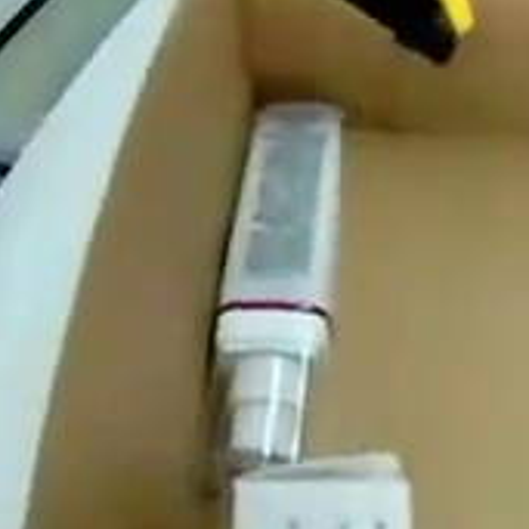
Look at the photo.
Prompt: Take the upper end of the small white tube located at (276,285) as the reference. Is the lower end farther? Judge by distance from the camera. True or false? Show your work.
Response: Ends: lower (255,470); upper (300,101)
Axis, upper to lower (right, down, forward): (-0.11, 0.82, -0.56)
Result: False

